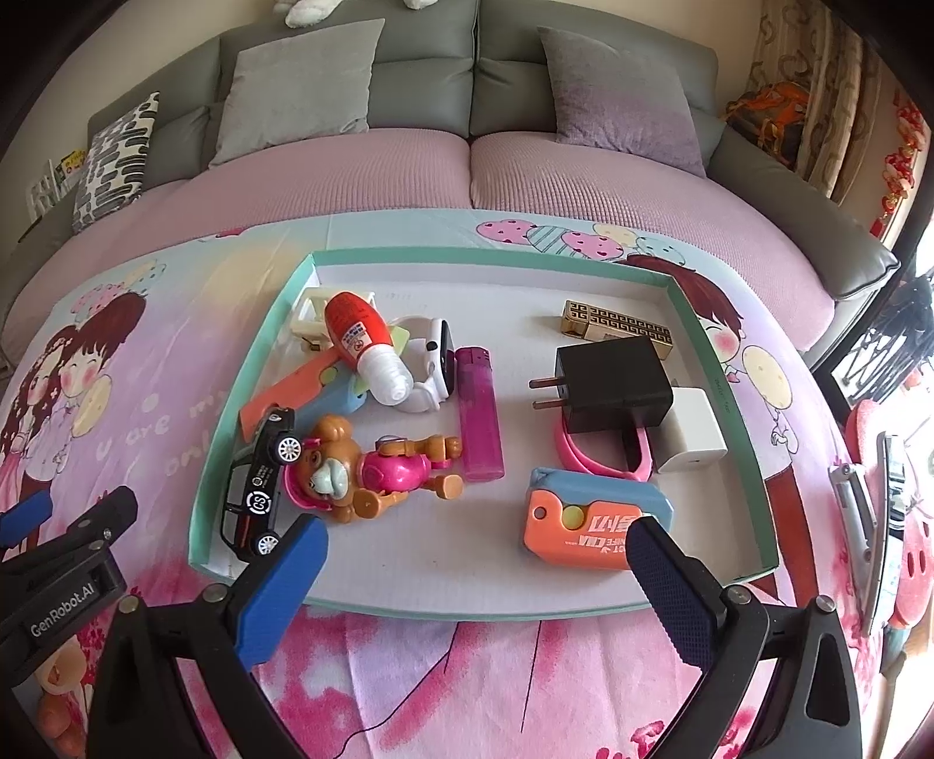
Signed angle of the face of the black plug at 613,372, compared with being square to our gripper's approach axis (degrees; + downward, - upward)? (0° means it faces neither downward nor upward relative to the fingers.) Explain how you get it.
Normal (right, down, forward): (-0.19, -0.55, -0.82)
Fingers: (0.02, -0.17, 0.99)
Result: -43
